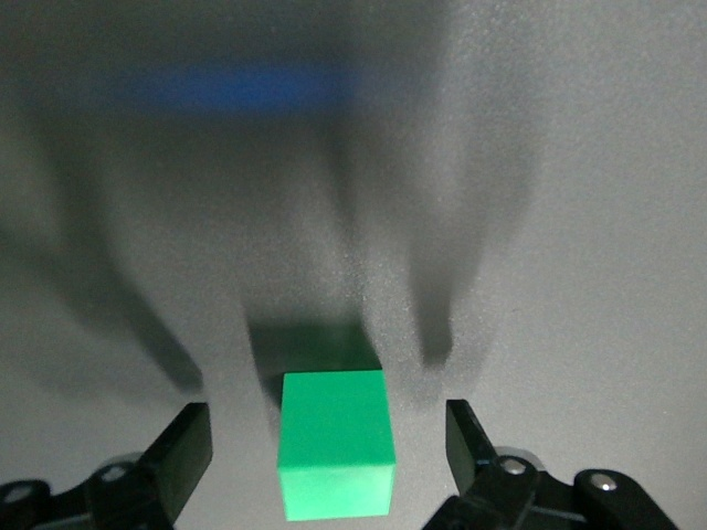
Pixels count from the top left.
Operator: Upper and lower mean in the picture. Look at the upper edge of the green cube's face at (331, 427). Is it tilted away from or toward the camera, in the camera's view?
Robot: Away from the camera
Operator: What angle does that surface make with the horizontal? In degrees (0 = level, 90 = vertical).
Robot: 88 degrees
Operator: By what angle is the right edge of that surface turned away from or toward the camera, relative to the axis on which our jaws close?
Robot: Away from the camera by 2 degrees
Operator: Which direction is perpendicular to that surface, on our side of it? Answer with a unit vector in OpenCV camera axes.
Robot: [0.01, -0.77, -0.63]
